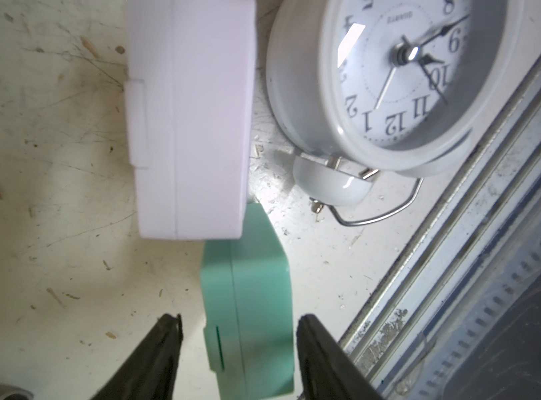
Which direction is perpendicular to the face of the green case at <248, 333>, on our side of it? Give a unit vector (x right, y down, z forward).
[0.27, 0.24, -0.93]
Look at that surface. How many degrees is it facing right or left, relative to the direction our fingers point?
8 degrees right
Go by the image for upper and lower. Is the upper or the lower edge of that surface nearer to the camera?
the upper edge
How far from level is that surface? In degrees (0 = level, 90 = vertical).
3 degrees
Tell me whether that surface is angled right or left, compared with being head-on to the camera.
right
